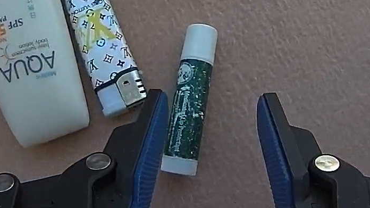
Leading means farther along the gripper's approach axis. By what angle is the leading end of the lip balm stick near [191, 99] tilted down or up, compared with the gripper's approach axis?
up by 47 degrees
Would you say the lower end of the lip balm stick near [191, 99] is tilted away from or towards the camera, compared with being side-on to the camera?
towards
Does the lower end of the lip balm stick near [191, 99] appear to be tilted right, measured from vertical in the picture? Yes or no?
no
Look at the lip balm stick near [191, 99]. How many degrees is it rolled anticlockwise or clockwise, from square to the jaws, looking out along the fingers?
clockwise by 12 degrees
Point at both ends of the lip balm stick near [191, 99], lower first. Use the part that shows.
[178, 174] and [204, 24]
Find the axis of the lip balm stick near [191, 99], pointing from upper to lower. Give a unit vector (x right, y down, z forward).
x=-0.17, y=0.97, z=-0.19
